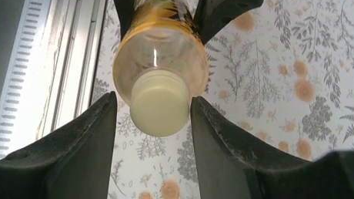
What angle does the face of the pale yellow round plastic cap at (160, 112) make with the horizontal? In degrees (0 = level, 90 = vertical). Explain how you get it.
Normal (right, down, forward): (0.03, 0.46, -0.89)
Up: (0.27, -0.18, -0.94)
Result: 40 degrees
